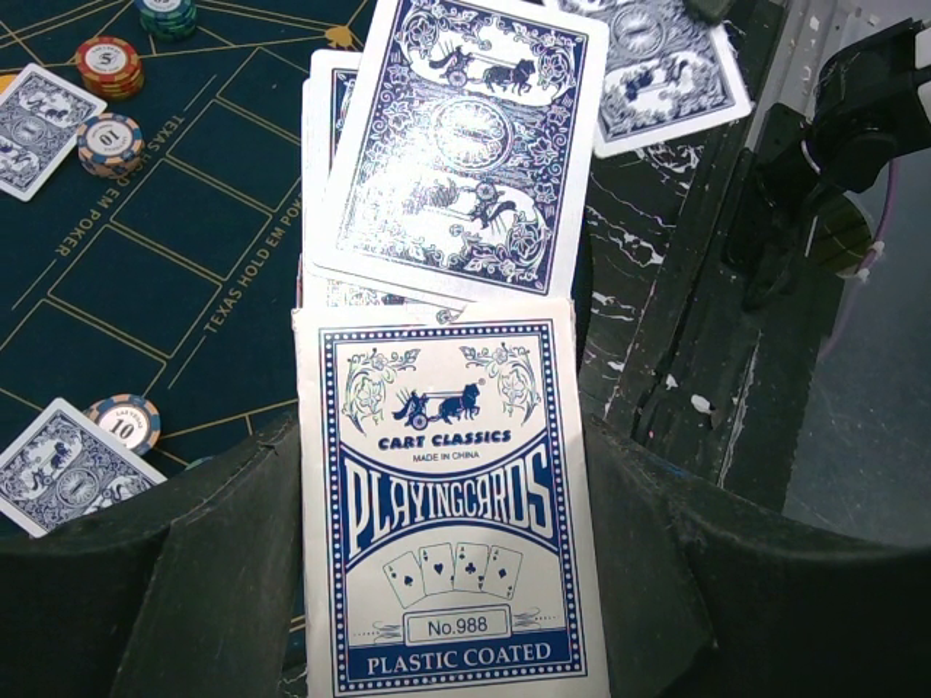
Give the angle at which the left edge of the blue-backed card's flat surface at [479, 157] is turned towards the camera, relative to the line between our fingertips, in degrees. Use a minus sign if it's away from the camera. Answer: 7
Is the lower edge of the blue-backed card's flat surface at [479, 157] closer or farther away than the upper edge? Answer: closer
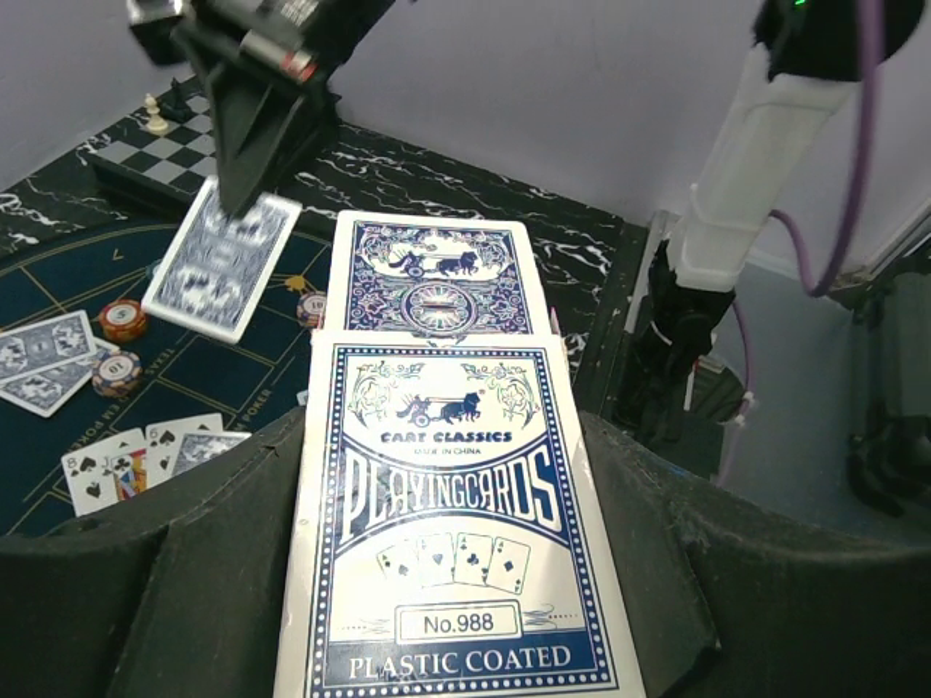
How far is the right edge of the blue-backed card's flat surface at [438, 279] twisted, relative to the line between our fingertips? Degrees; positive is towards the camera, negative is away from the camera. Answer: -4
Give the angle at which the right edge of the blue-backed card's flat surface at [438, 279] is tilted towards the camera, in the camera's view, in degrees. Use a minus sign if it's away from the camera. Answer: -5
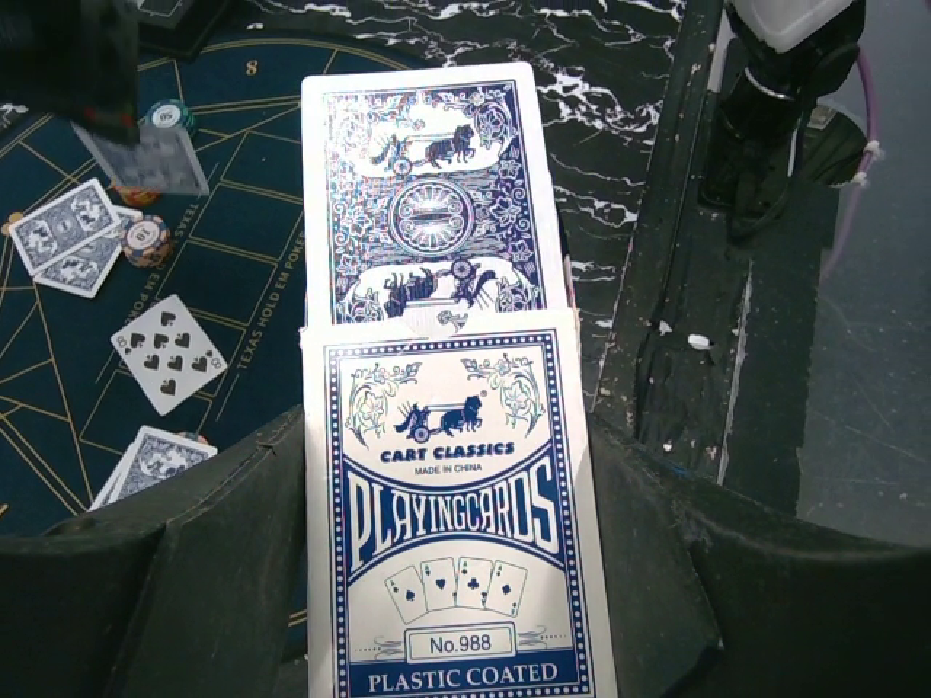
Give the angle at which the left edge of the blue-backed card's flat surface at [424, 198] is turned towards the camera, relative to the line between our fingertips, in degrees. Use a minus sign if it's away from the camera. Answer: -1
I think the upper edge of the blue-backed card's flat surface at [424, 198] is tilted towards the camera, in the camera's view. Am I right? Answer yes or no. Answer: no
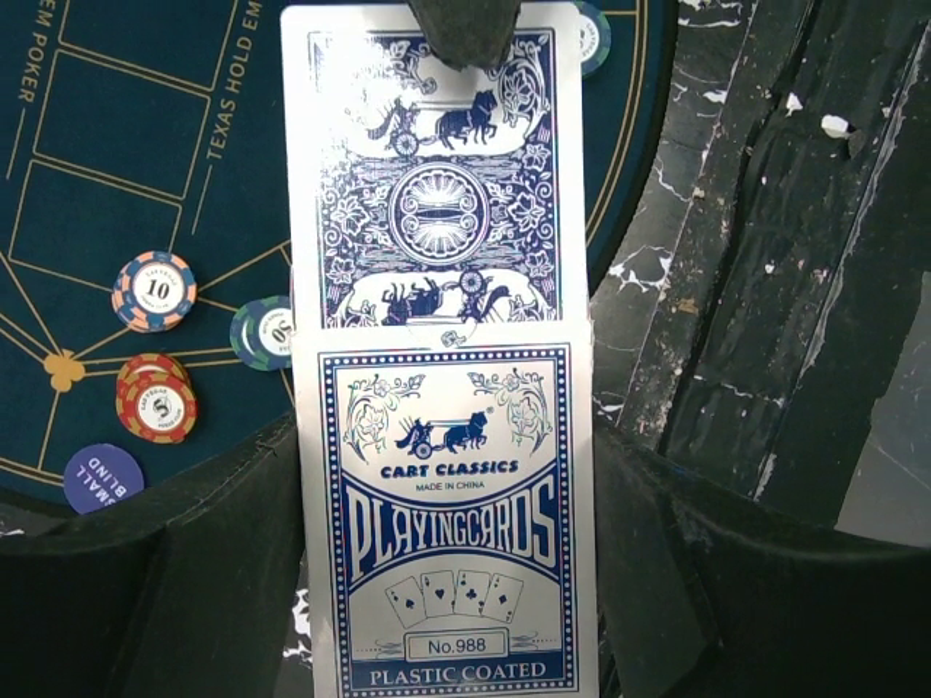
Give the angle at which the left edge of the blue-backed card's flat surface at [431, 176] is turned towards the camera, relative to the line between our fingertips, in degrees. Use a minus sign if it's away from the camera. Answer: 2
